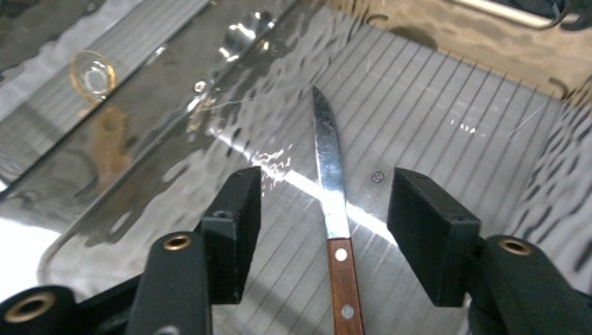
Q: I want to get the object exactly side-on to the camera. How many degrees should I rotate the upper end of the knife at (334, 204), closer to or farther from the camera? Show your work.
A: Ends: upper (320, 86); lower (349, 334)
Axis, lower to upper (right, down, forward): x=-0.05, y=-0.87, z=0.49
Result: Turn it closer to the camera by 25 deg
